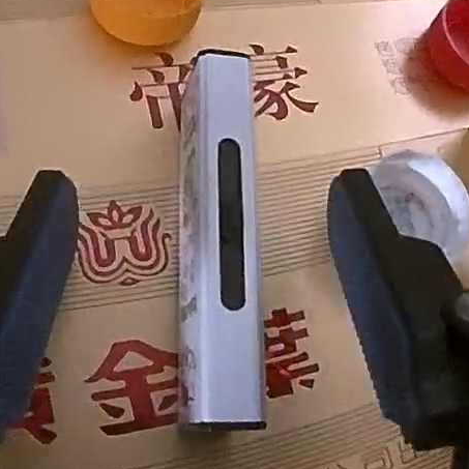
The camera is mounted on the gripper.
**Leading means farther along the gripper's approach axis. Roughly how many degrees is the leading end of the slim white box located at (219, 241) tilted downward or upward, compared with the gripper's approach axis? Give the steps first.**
Ends: upper (214, 49); lower (223, 430)
Axis, lower to upper (right, down, forward): [-0.03, -0.95, 0.32]
Fingers: [-0.05, -0.57, 0.82]
Result: 37 degrees upward

